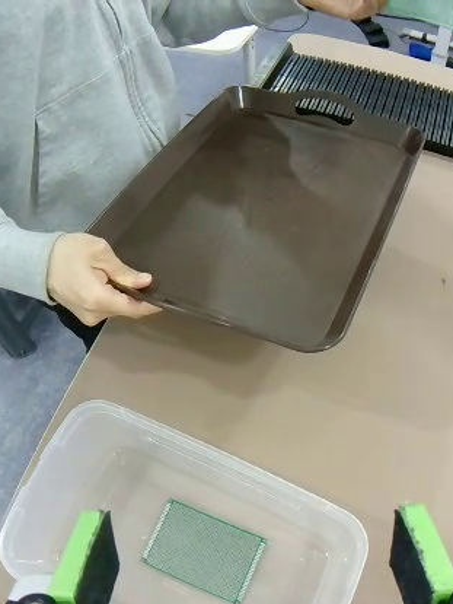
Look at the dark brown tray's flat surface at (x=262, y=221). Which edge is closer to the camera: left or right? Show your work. Normal (right, down, forward): (-0.16, -0.60, -0.78)
Result: Right.
